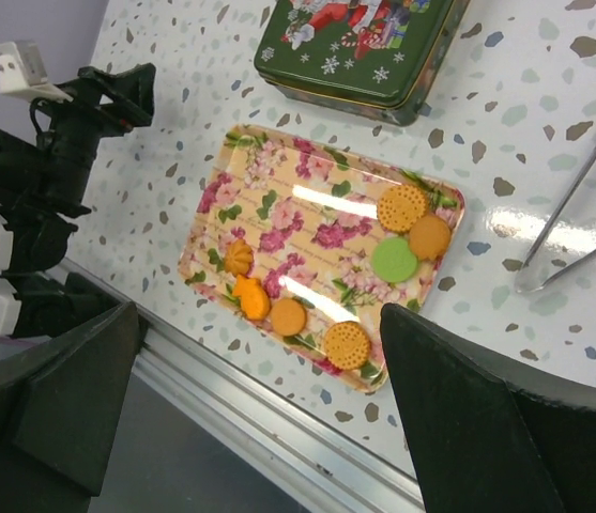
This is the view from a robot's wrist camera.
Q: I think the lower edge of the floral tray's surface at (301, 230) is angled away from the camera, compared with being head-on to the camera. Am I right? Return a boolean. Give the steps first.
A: Normal (right, down, forward): x=-0.47, y=-0.10, z=-0.88
Result: False
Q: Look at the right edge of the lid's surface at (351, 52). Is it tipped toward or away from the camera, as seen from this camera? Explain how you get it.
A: Normal (right, down, forward): x=-0.44, y=-0.08, z=-0.89
Result: Toward the camera.
